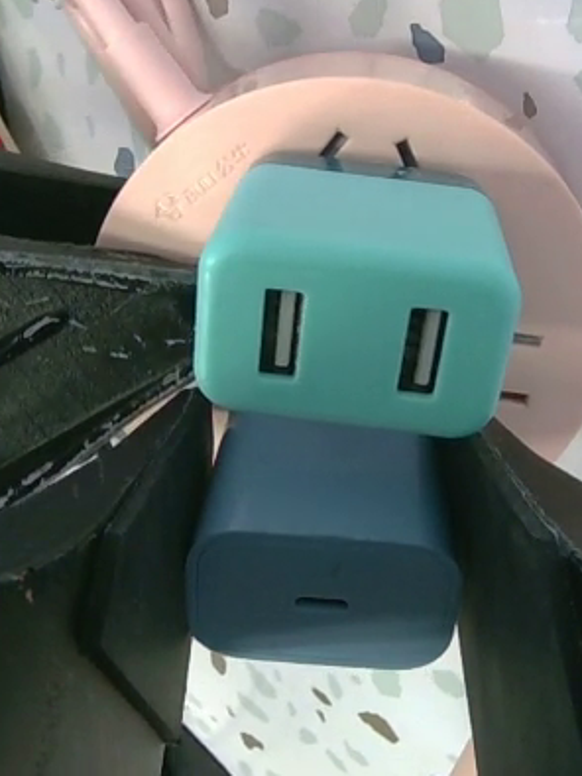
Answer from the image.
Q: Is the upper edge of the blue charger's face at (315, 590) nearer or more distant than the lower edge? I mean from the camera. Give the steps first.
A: Normal (right, down, forward): (-0.06, 0.51, -0.86)
Result: nearer
